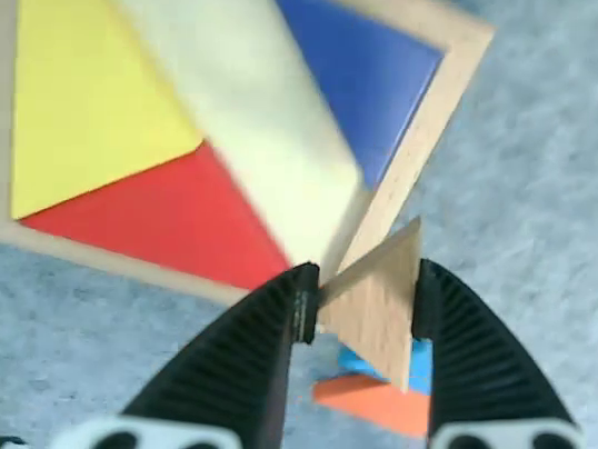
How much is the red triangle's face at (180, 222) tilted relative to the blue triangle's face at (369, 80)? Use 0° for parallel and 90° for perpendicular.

3 degrees

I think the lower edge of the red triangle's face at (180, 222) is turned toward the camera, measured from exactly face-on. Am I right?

nope

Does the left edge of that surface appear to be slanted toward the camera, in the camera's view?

nope

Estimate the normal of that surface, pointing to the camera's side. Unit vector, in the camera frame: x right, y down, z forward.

(-0.11, 0.60, -0.79)

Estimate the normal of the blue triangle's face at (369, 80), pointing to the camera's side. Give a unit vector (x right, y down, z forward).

(-0.14, 0.56, -0.81)

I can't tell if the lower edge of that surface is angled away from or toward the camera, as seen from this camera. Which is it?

away

